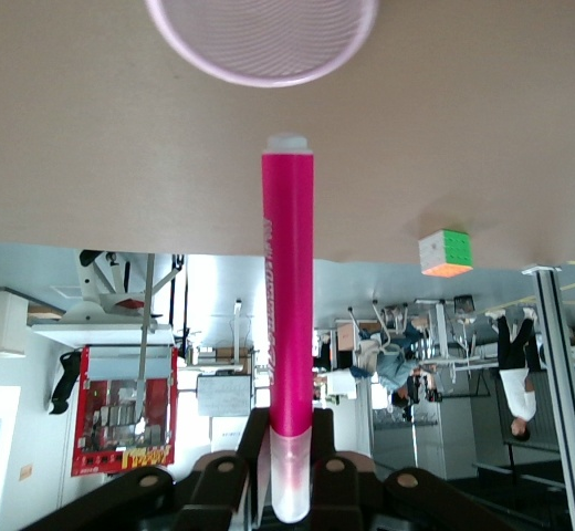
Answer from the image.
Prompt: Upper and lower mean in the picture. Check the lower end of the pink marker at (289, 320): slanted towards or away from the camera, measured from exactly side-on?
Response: away from the camera

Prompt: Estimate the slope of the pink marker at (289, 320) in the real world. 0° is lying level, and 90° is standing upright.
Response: 55°

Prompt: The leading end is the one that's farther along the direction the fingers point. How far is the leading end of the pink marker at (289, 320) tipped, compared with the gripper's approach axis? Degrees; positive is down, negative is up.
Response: 75

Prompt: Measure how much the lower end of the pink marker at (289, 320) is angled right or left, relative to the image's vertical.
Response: 1° right

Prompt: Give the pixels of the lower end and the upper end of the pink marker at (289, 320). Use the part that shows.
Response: (291, 522) and (287, 135)

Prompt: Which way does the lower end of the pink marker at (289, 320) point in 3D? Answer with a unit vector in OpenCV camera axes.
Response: (0.01, 0.95, 0.32)

